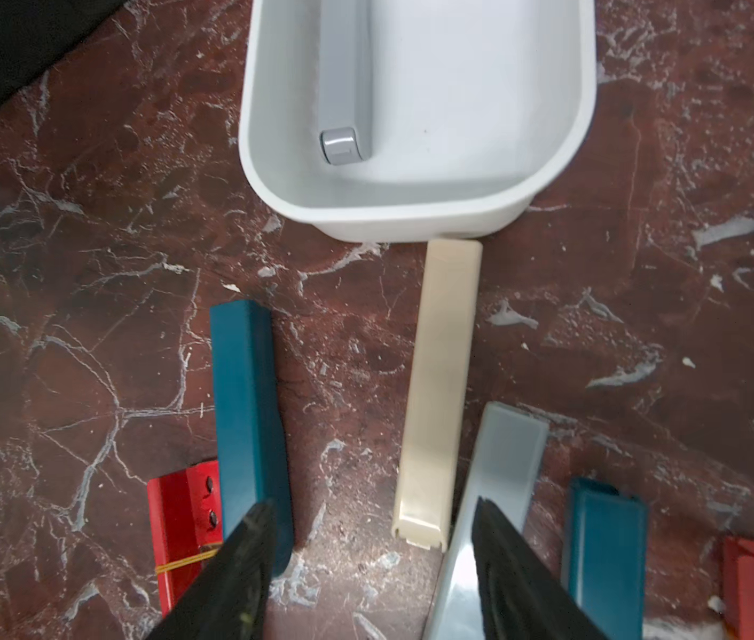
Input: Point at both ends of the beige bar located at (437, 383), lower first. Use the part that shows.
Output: (414, 544) and (457, 239)
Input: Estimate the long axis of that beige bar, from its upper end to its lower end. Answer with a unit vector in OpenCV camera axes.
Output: [-0.16, 0.98, -0.07]
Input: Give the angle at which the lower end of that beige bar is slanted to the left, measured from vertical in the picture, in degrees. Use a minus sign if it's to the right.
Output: 8
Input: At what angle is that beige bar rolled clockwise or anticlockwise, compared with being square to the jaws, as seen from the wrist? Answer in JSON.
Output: {"direction": "clockwise", "degrees": 10}
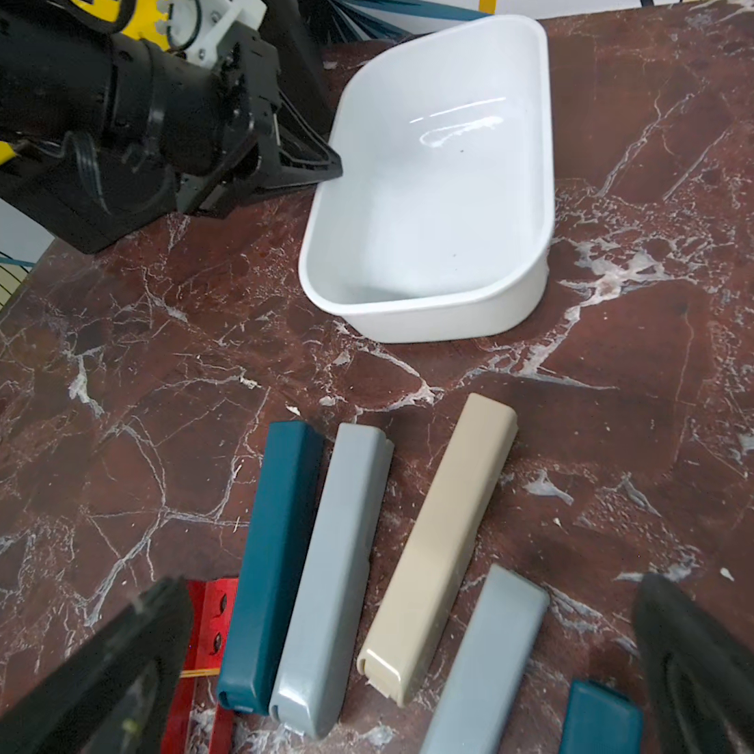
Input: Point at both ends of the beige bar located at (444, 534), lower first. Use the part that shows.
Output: (380, 691) and (498, 402)
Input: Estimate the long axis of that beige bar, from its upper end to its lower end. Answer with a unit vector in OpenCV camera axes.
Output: [-0.45, 0.88, -0.14]
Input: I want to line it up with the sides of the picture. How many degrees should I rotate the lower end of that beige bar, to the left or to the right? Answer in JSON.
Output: {"turn": "right", "degrees": 22}
